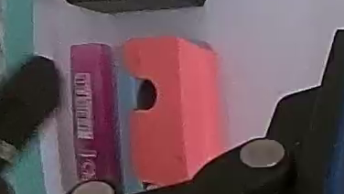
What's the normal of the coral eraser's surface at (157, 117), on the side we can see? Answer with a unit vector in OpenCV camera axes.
(-0.55, -0.01, -0.84)
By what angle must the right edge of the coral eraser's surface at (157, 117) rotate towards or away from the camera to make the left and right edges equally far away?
Turn it 35 deg away from the camera.
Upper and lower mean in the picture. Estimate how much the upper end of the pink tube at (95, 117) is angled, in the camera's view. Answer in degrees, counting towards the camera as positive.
-3
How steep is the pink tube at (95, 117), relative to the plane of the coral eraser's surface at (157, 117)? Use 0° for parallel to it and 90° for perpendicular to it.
2 deg.
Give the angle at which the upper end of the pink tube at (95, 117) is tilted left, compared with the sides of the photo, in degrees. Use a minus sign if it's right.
3
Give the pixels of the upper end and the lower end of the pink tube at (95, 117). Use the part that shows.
(93, 43) and (101, 190)
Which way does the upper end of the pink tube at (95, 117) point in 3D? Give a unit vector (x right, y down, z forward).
(-0.03, -1.00, 0.08)
